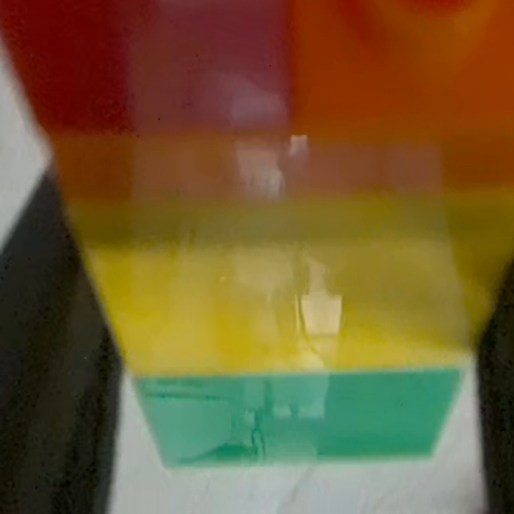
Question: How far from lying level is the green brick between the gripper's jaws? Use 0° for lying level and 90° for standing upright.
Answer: 3 degrees

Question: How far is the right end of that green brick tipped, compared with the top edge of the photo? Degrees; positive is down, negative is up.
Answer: -2

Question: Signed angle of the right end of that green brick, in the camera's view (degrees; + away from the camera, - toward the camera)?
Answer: -3

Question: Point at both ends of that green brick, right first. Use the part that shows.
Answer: (464, 413) and (132, 426)

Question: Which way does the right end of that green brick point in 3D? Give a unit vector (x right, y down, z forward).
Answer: [1.00, -0.02, -0.09]

